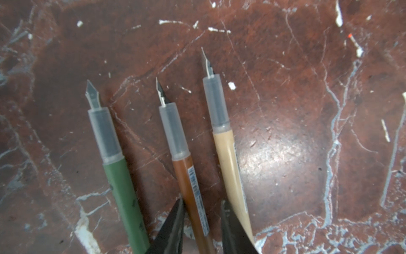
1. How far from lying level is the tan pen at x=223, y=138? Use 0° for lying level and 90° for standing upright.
1 deg.
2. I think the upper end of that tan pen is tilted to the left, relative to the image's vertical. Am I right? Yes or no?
Yes.
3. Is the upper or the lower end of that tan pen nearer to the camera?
The upper end.
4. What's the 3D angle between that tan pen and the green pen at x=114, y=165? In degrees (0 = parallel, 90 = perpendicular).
2 deg.
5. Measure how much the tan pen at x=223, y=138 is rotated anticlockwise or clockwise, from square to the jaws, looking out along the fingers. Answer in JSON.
{"direction": "anticlockwise", "degrees": 15}
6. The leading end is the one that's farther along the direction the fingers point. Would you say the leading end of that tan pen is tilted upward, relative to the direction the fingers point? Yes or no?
Yes.
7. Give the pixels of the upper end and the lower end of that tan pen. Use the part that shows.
x=203, y=47 and x=247, y=245
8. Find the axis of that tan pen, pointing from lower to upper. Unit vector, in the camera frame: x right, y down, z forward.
[-0.25, -0.96, -0.14]
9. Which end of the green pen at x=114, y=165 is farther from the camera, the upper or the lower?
The lower end.
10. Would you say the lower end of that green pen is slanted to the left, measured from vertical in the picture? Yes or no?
No.
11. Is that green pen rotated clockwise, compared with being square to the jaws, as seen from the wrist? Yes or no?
No.
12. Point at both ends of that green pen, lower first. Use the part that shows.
x=144, y=253 and x=86, y=80
